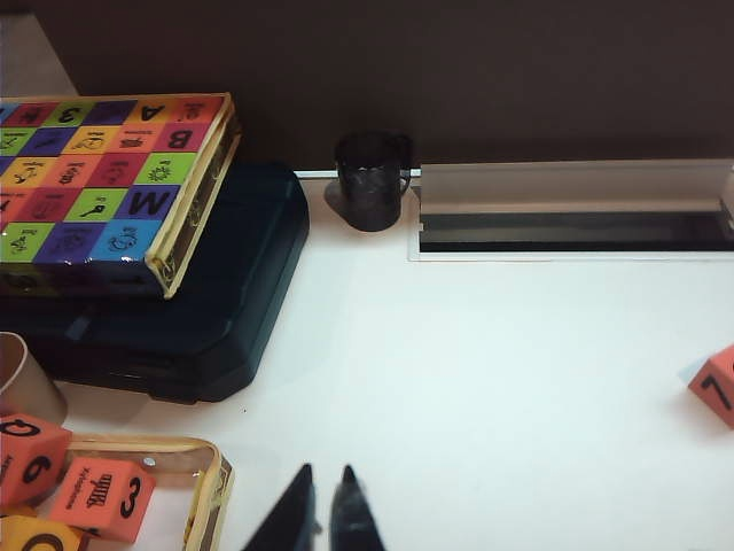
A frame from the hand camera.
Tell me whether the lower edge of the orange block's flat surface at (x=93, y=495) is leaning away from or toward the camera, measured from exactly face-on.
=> toward
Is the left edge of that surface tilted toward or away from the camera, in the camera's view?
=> away
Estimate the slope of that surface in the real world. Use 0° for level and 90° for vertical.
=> 1°
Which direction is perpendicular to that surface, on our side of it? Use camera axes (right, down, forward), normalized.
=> x=-0.08, y=-0.65, z=-0.76
